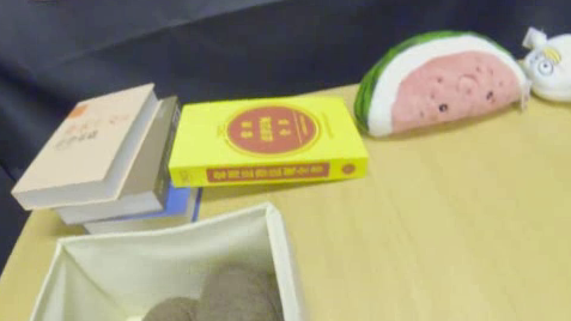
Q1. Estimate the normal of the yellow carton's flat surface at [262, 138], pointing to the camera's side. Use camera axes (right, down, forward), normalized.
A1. [0.00, -0.74, -0.67]

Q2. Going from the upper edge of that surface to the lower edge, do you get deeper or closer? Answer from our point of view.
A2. closer

